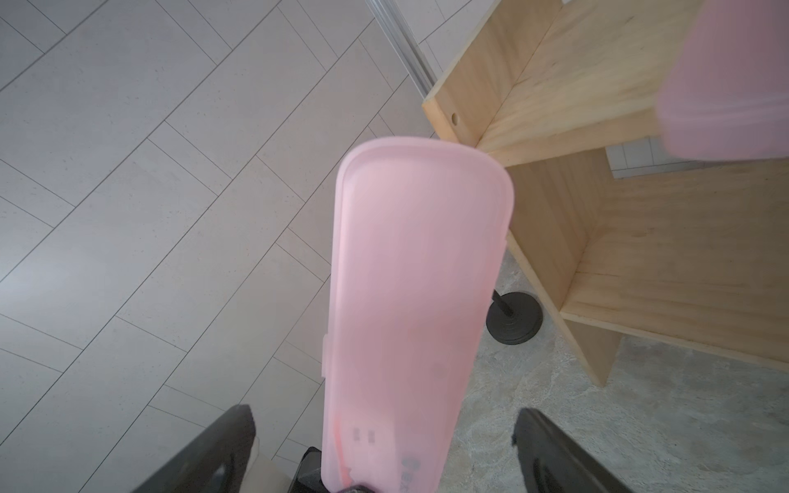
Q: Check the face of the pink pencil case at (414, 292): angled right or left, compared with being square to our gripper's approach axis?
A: Left.
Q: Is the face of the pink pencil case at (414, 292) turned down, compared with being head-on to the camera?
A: Yes.
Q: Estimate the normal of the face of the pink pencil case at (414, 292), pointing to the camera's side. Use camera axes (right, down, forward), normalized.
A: [-0.12, 0.31, -0.94]
